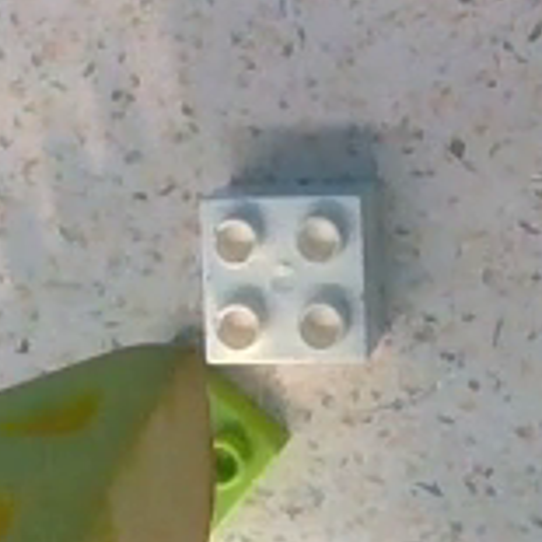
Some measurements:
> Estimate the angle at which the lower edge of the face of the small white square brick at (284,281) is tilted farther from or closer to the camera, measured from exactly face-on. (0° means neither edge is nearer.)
11° farther
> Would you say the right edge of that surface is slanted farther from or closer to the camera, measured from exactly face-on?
Closer
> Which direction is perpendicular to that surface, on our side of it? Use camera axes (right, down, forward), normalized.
[-0.22, 0.17, -0.96]
